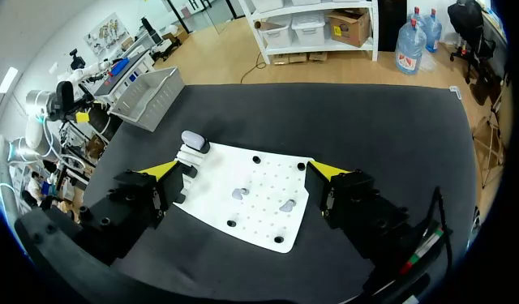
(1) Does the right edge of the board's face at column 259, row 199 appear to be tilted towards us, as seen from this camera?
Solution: Yes.
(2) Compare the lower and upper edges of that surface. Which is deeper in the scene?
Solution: The upper edge.
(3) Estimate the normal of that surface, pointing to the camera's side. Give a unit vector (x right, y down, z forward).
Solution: [-0.32, -0.43, -0.84]
